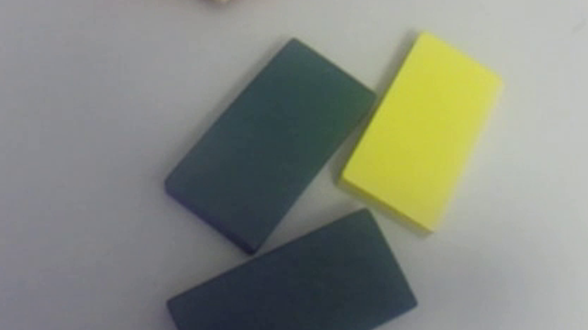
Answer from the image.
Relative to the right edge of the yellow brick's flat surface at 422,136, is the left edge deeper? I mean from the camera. no
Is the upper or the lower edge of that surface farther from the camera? upper
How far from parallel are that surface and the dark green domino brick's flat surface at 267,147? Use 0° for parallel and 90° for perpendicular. 2°
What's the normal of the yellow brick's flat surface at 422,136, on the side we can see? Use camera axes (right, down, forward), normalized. x=0.16, y=-0.36, z=-0.92
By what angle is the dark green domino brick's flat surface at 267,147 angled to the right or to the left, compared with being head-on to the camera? right by 6°
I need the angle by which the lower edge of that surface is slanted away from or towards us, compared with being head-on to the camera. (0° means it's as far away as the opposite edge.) towards by 23°
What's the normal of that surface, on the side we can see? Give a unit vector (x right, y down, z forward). x=0.13, y=-0.37, z=-0.92
